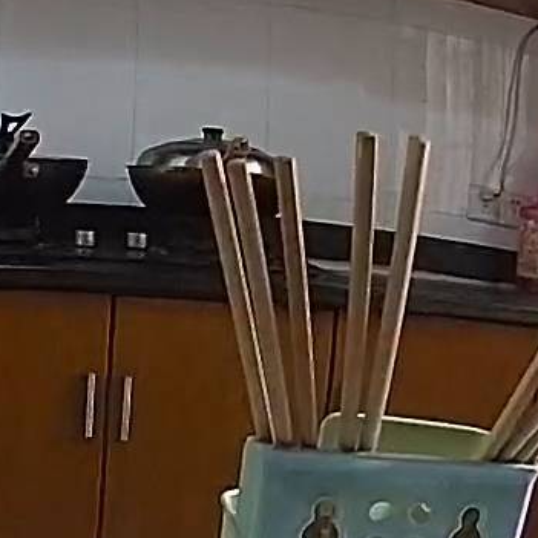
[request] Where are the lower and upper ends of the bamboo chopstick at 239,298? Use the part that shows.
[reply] 265,441 and 208,157
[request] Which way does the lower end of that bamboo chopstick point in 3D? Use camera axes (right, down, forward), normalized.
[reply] (0.14, 0.86, 0.49)
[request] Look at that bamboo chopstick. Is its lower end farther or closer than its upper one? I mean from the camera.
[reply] farther
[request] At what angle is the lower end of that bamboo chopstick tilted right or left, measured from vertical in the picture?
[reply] 11 deg right
